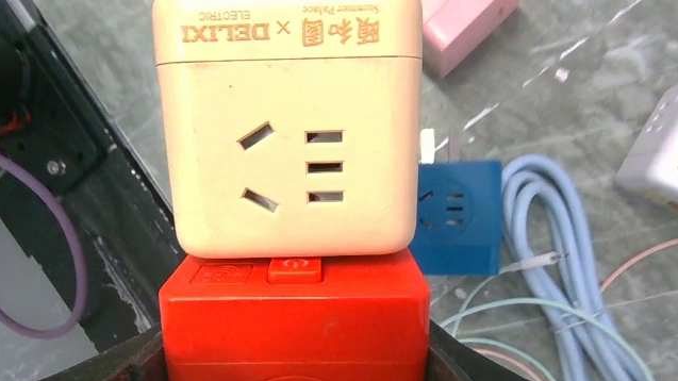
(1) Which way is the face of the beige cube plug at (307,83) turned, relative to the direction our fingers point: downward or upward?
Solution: up
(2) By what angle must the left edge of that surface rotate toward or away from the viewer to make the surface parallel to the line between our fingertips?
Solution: 0 deg
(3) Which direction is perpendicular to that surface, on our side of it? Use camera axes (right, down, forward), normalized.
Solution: (0.03, 0.13, -0.99)
